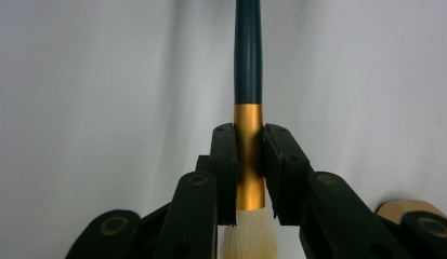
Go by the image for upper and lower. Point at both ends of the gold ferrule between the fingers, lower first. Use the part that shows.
x=250, y=210 and x=248, y=104
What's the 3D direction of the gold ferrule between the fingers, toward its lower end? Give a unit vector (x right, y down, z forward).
[0.02, 1.00, 0.03]
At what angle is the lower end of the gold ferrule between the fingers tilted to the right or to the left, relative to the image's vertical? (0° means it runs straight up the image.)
To the right by 1°.
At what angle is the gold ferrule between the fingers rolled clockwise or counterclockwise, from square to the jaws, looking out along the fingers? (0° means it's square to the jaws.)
Counterclockwise by 2°.
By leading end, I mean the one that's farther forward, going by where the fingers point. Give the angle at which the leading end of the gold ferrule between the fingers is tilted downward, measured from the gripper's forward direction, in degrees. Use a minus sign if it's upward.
-74
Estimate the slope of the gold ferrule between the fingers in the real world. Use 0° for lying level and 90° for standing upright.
2°.
